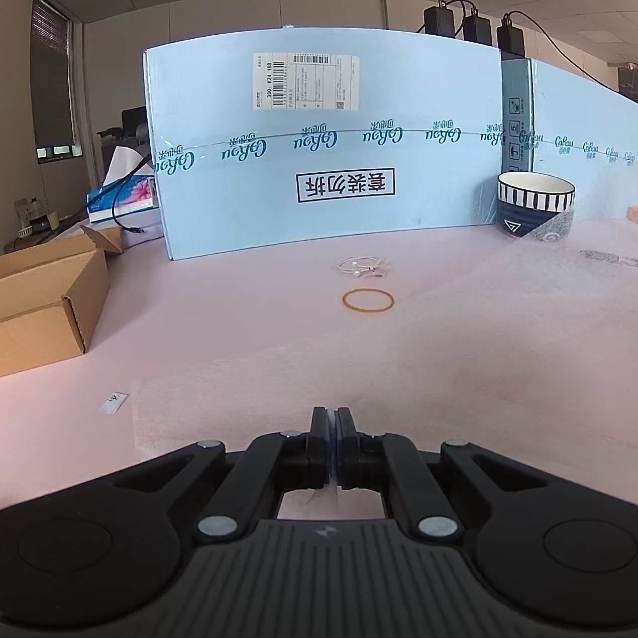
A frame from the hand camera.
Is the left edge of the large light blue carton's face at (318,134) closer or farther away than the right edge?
closer
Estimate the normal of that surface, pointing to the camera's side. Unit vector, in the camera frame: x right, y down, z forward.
(0.20, 0.46, -0.87)
